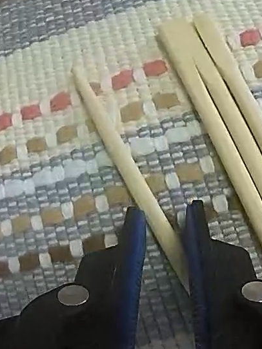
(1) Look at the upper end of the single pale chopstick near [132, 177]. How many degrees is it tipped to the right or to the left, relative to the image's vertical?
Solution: left by 29°
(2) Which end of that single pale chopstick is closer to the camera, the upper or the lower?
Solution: lower
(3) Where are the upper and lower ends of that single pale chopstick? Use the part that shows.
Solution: [73, 67] and [194, 285]
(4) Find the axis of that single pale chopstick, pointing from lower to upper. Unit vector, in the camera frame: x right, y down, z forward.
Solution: [-0.46, -0.84, 0.28]
